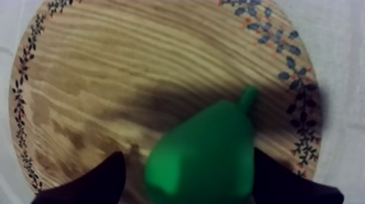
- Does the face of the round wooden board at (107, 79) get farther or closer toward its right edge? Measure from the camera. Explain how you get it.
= Normal (right, down, forward): (-0.20, 0.14, -0.97)
Result: closer
